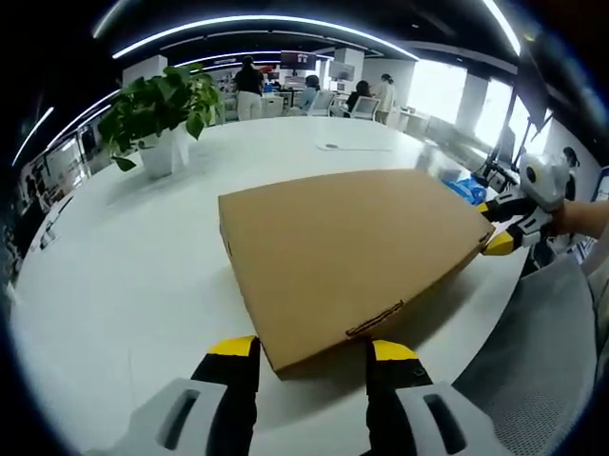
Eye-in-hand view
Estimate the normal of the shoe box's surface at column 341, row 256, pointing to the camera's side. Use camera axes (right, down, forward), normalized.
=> [0.05, -0.74, -0.67]
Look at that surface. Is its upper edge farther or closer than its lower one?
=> Farther.
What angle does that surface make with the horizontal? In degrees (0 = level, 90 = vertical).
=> 1 degree.
